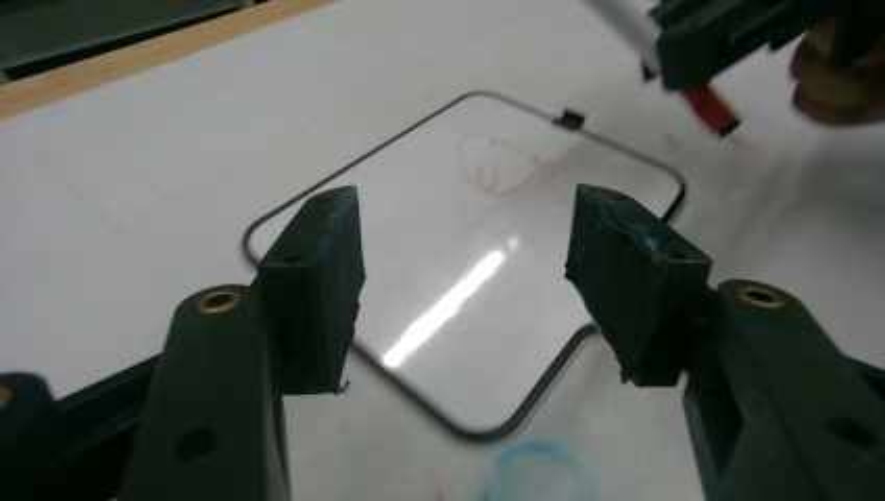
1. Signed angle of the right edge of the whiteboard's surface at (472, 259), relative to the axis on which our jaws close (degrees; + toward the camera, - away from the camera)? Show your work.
Normal (right, down, forward): x=0.03, y=-0.68, z=-0.74
Line between the fingertips: x=1.00, y=0.00, z=0.00
Result: -2
